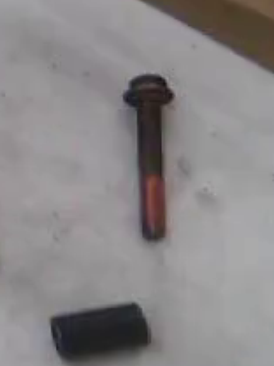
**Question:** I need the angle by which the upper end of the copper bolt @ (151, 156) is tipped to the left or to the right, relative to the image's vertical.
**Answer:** To the left by 2 degrees.

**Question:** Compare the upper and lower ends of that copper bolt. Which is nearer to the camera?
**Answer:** The lower end.

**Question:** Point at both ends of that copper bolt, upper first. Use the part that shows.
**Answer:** (148, 74) and (153, 240)

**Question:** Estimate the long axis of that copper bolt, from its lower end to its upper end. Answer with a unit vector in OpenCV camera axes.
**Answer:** x=-0.01, y=-0.94, z=0.34

